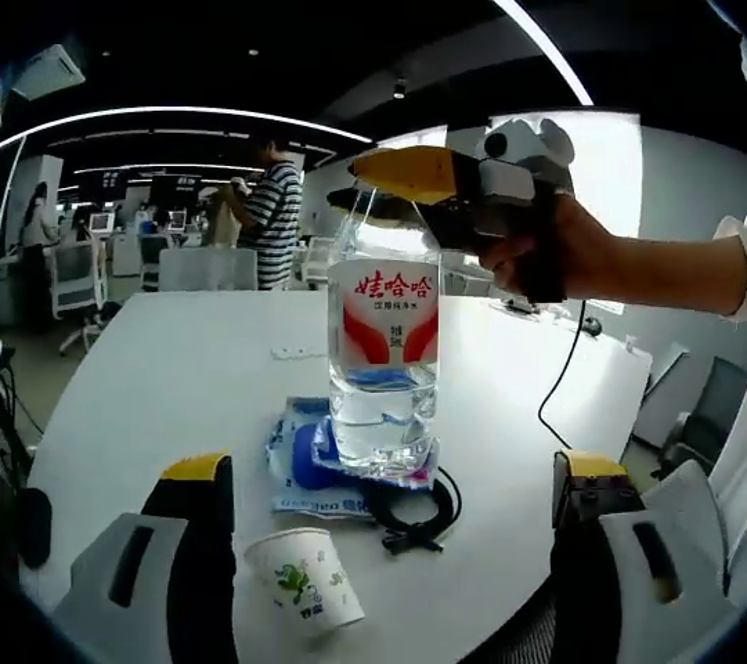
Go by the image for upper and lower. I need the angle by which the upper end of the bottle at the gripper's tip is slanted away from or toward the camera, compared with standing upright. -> Away from the camera by 15°
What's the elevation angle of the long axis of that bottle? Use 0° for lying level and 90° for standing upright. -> 73°
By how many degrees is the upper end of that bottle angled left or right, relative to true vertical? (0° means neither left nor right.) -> Left by 8°
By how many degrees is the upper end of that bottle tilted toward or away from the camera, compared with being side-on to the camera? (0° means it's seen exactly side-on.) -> Toward the camera by 5°
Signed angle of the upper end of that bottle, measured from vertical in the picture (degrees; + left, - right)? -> -2
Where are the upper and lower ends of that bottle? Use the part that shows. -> (389,191) and (380,478)
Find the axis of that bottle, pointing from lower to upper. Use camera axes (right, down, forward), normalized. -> x=0.03, y=-1.00, z=-0.06
